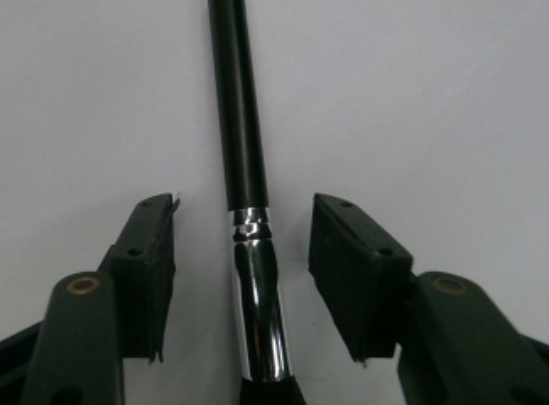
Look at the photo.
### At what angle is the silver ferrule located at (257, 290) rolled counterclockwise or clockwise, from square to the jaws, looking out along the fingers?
CCW by 6°.

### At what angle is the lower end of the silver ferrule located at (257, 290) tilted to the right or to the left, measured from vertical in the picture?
Right by 6°.

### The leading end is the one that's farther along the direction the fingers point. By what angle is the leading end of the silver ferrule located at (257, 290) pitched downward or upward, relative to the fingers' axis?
Up by 62°.

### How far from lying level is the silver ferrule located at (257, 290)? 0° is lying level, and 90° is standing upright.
4°.

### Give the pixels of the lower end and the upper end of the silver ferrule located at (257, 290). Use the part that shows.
(267, 381) and (248, 208)

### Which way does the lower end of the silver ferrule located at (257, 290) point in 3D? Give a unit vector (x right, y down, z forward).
[0.12, 0.98, -0.17]

